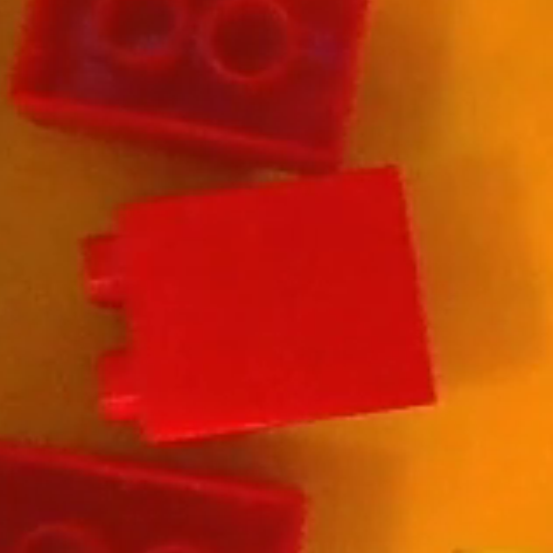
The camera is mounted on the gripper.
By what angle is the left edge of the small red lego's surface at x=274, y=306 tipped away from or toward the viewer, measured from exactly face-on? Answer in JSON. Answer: {"direction": "toward", "degrees": 1}
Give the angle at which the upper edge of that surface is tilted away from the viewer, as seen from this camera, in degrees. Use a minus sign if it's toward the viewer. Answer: -3
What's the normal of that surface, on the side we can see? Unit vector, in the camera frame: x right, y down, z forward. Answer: (0.02, 0.03, -1.00)
